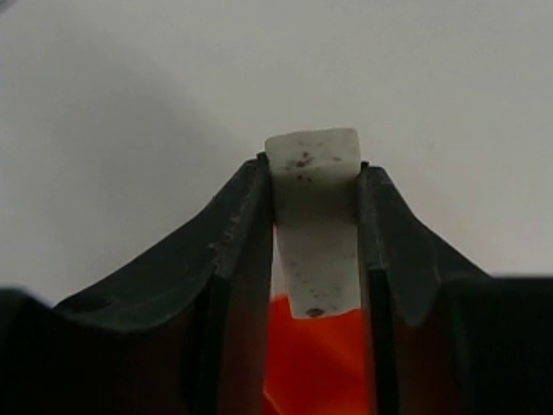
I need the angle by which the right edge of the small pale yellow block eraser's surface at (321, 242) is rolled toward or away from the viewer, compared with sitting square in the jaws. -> Away by 7°
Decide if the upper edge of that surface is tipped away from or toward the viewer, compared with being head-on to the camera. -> Toward
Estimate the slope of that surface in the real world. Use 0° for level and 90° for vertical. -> 51°
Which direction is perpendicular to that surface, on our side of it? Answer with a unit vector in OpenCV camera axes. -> x=0.05, y=0.67, z=-0.74
